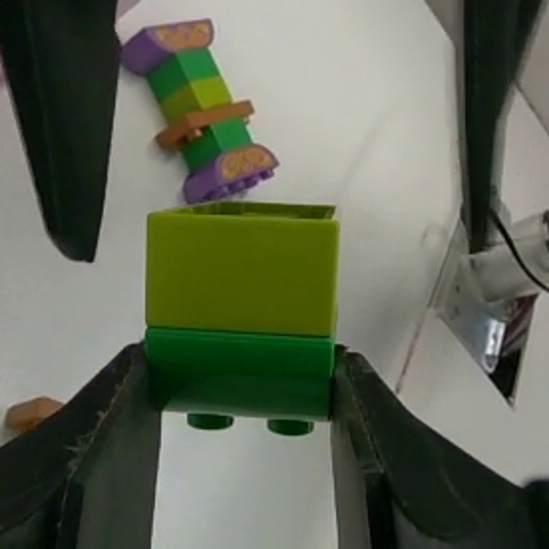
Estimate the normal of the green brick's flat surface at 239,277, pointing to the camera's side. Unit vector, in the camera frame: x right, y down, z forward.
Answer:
[-0.14, 0.18, -0.97]
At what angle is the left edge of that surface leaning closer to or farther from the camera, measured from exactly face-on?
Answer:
farther by 10°
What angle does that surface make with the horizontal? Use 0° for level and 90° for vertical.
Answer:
61°
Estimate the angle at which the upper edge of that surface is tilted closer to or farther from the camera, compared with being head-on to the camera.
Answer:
closer by 11°
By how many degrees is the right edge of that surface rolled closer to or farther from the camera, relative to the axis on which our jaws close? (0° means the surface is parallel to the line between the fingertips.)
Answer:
closer by 7°
